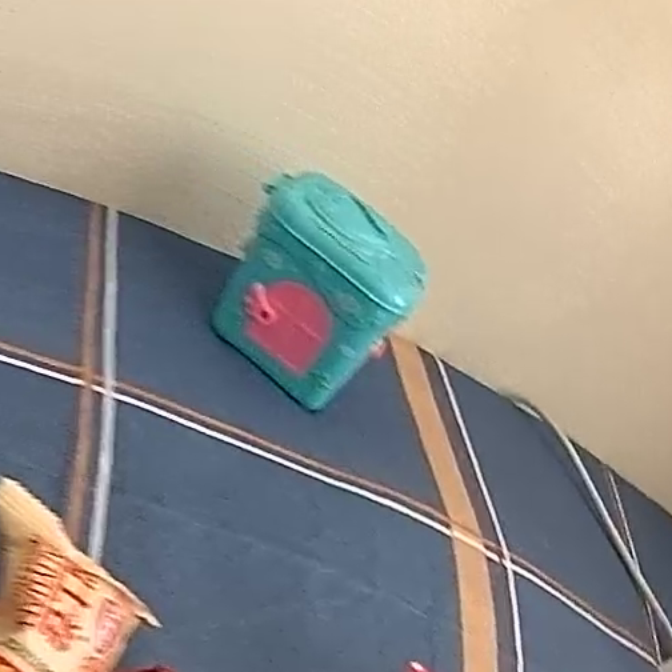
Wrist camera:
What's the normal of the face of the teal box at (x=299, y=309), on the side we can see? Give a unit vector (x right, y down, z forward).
(-0.30, 0.39, -0.87)
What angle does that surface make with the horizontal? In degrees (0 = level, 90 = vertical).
88°
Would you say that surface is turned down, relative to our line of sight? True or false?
True
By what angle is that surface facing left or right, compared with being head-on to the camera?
21° left
